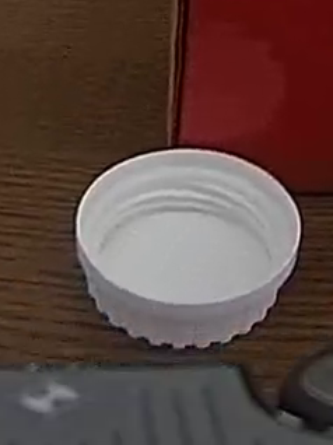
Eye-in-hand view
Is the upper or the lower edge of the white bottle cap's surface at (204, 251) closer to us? Lower.
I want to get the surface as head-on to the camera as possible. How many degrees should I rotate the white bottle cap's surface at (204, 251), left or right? Turn it left by 7°.
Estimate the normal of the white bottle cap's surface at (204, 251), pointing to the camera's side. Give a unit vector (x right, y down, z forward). [0.08, -0.62, -0.78]
